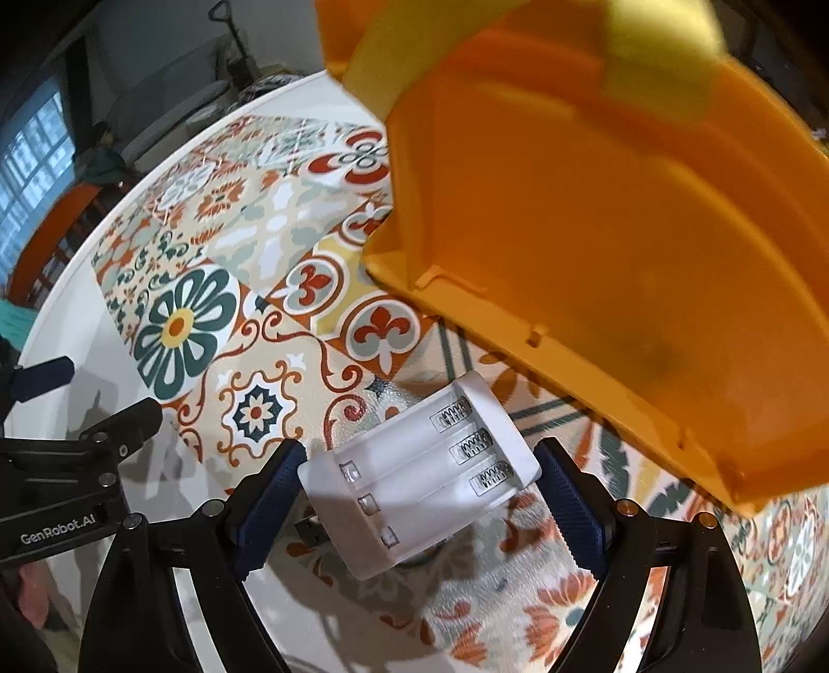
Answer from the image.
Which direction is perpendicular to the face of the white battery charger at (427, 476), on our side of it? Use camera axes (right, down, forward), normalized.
[-0.03, -0.50, -0.87]
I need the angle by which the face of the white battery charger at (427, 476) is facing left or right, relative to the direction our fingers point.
1° left
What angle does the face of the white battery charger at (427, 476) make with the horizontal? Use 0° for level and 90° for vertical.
2°
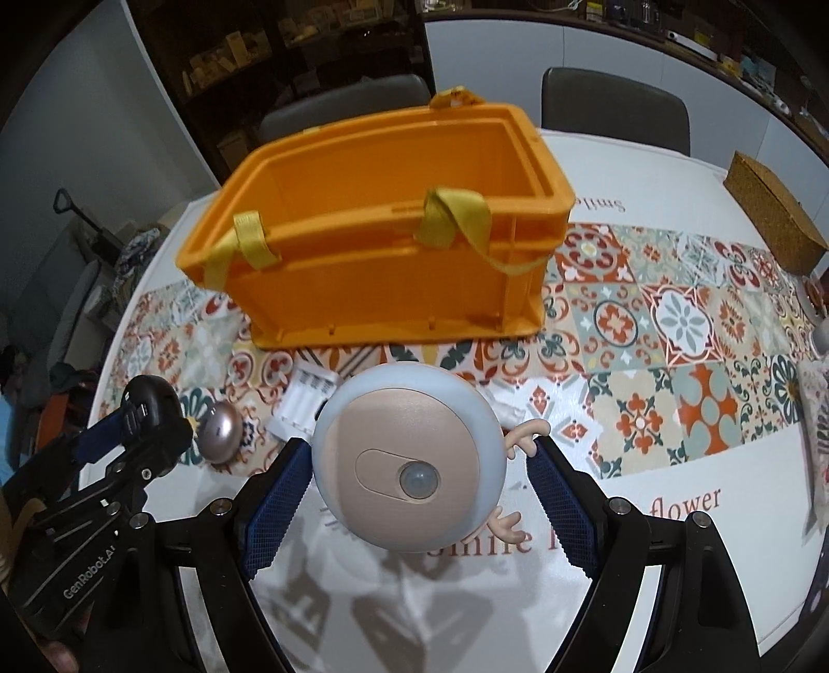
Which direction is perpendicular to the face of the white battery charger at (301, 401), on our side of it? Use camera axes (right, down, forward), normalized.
[-0.12, -0.45, -0.88]
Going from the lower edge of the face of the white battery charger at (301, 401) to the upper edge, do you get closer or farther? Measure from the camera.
Farther
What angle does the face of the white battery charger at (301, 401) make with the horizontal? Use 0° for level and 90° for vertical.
4°
